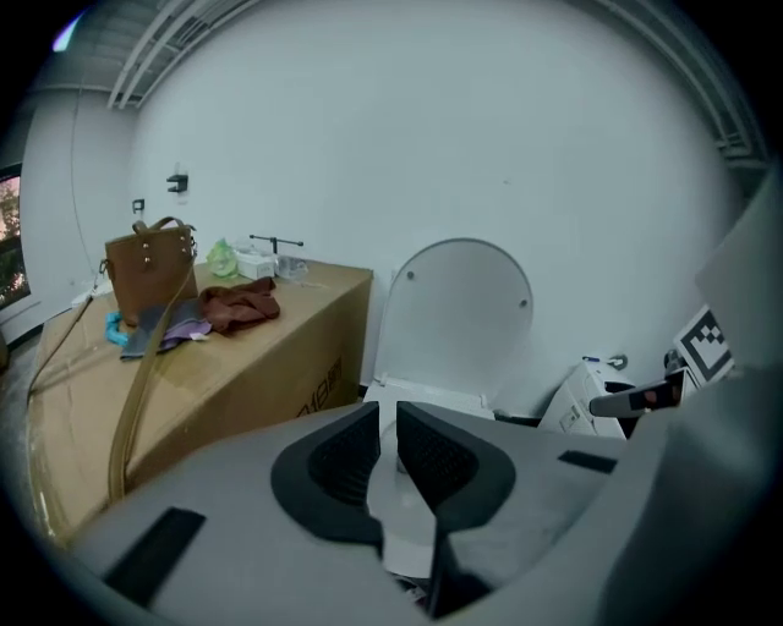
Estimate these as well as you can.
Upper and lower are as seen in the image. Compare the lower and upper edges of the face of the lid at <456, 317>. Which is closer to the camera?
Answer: upper
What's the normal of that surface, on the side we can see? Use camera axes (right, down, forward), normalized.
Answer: (-0.15, 0.27, -0.95)
